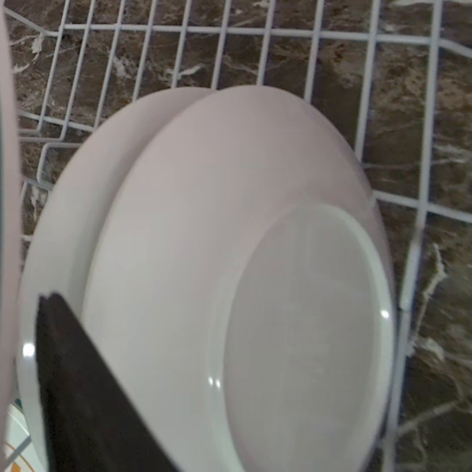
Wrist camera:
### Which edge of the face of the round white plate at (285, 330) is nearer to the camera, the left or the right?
the left edge

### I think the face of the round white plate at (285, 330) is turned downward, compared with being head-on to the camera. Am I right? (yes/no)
yes

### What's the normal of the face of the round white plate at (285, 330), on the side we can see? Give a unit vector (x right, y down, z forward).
x=0.81, y=0.19, z=-0.56

